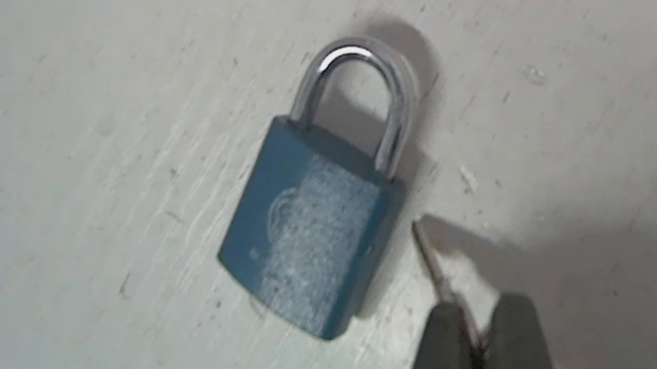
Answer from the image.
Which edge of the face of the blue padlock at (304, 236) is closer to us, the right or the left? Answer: The right edge
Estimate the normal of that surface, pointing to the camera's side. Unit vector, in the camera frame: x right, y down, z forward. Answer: [-0.49, 0.06, -0.87]
